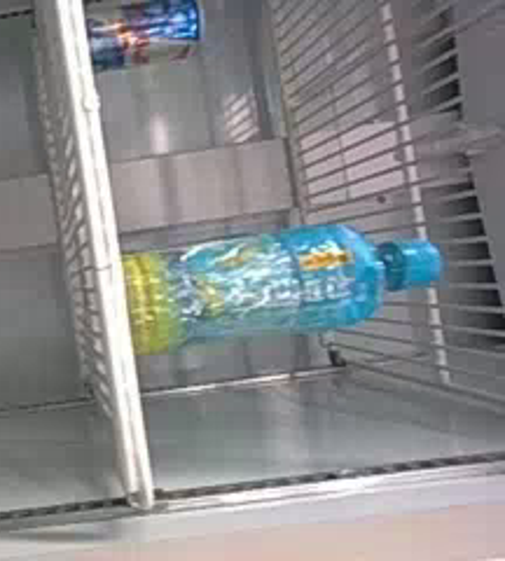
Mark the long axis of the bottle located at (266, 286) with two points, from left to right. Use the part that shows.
(128, 304) and (442, 262)
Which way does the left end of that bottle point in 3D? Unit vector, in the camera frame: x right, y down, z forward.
[-0.90, 0.13, -0.41]
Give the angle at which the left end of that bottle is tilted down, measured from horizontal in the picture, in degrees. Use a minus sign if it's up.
8
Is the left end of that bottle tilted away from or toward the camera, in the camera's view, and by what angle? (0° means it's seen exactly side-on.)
27 deg toward the camera
